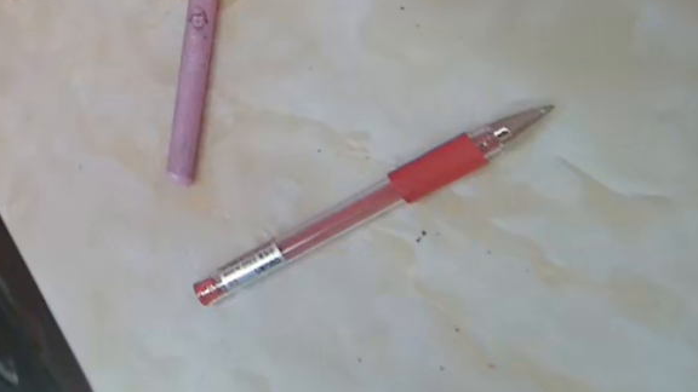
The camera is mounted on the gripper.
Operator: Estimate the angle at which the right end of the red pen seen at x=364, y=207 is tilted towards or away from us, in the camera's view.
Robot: 11° towards
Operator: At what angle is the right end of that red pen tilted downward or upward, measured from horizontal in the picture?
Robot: 28° up
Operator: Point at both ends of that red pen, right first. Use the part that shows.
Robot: x=552, y=107 and x=196, y=295
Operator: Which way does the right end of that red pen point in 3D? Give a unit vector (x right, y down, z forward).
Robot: x=0.83, y=-0.52, z=-0.19
